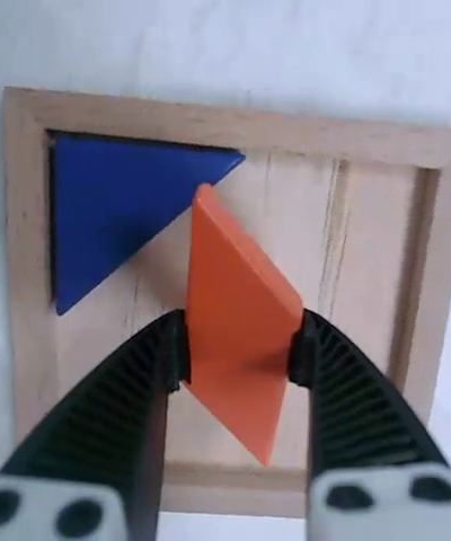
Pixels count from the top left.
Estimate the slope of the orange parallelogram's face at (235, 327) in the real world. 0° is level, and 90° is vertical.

17°.

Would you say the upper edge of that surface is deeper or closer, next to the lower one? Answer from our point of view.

Closer.

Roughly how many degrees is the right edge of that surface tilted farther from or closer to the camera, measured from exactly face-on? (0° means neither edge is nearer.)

11° closer.

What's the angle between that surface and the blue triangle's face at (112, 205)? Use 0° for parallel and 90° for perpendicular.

19°.

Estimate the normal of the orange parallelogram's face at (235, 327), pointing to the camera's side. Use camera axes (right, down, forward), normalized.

(-0.17, 0.46, -0.87)

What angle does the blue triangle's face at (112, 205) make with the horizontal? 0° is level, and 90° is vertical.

2°.

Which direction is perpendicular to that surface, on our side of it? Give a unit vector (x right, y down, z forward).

(-0.04, 0.18, -0.98)

